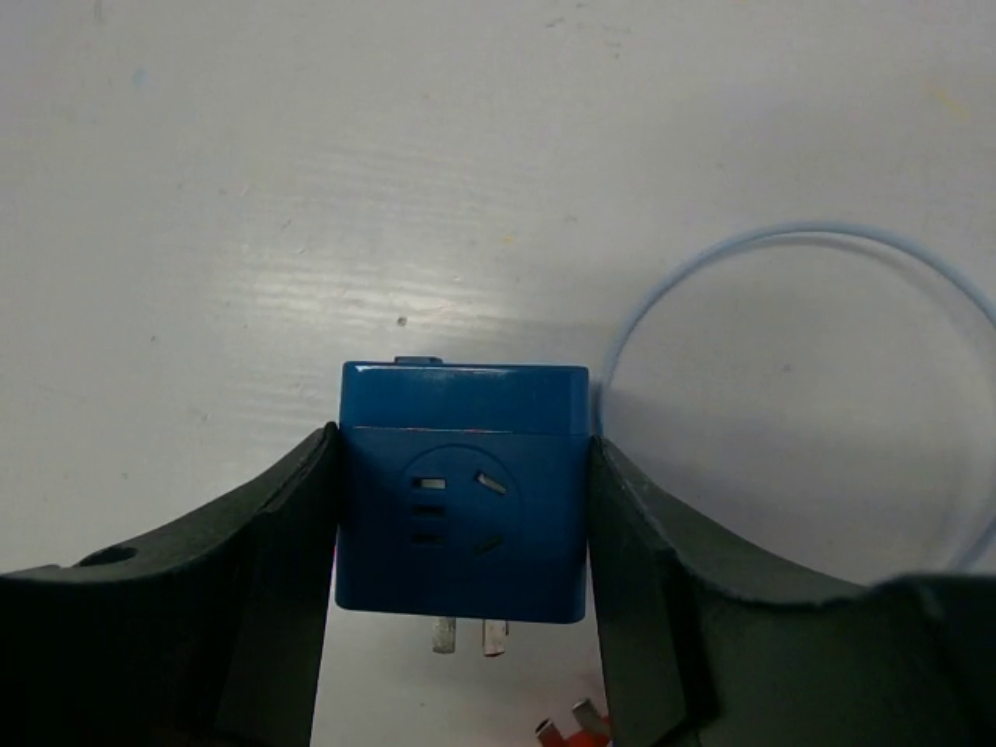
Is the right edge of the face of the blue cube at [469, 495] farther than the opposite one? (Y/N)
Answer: N
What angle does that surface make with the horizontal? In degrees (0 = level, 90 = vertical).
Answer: 2 degrees
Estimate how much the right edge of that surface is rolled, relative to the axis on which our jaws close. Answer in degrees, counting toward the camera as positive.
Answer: 5
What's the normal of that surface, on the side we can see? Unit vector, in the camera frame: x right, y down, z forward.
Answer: [-0.09, -0.06, -0.99]
